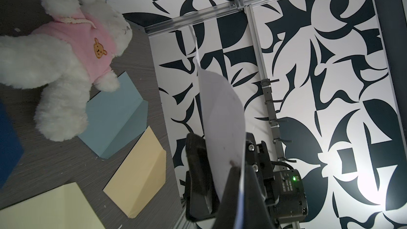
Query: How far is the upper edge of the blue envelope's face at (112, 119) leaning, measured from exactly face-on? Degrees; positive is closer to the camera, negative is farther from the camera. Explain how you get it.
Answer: Normal (right, down, forward): x=0.92, y=-0.18, z=-0.34
Result: -12
